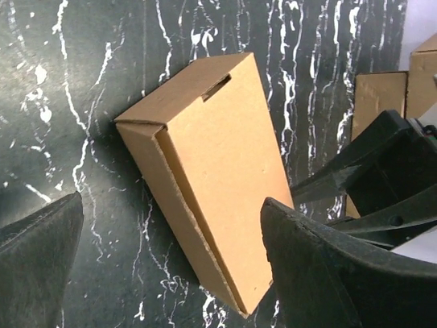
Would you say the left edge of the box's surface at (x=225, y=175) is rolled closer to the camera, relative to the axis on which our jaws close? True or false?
True
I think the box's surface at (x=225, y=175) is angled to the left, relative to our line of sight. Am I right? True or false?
False
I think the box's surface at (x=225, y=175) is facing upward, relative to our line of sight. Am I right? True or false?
False
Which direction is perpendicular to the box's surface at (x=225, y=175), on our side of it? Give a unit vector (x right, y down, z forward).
x=0.76, y=0.14, z=-0.64
